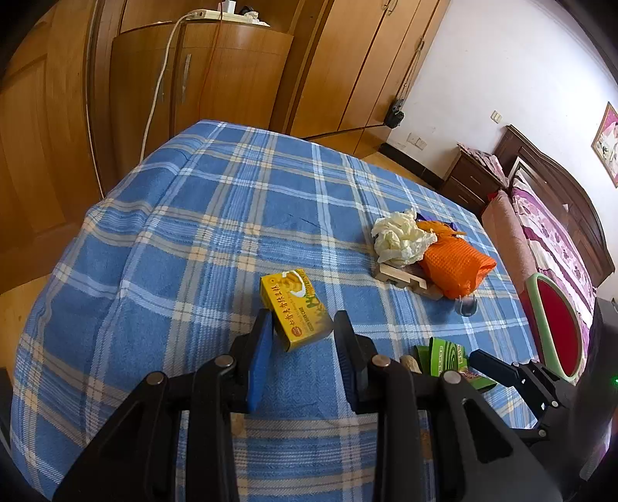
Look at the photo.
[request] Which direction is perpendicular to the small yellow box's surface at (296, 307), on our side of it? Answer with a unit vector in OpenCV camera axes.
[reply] (0.23, -0.61, -0.76)
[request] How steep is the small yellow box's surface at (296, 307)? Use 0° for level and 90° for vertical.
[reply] 5 deg.
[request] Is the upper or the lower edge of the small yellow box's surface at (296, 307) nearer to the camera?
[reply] Lower.
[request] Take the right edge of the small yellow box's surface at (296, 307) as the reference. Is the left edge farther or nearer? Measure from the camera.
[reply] Nearer.
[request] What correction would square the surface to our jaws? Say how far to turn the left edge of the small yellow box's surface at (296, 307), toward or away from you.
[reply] Turn it 12 deg away from me.
